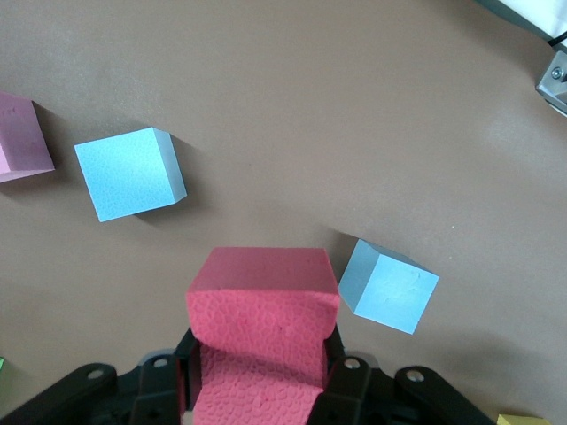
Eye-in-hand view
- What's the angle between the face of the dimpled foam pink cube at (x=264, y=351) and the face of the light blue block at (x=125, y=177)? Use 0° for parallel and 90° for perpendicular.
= 7 deg
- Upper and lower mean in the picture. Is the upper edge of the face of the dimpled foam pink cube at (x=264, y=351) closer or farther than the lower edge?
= closer
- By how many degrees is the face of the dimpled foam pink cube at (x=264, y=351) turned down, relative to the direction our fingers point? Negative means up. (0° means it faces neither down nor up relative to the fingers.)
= 7
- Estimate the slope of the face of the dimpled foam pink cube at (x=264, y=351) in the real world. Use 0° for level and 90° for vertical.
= 7 deg
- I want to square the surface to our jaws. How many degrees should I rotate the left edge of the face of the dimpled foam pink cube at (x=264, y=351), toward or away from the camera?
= turn it 1 deg away from the camera
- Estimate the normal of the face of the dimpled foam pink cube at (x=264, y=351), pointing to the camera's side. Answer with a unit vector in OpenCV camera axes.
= [0.01, 0.20, -0.98]
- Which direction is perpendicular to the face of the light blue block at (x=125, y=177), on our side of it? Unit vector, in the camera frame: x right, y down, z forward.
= [0.12, 0.14, -0.98]
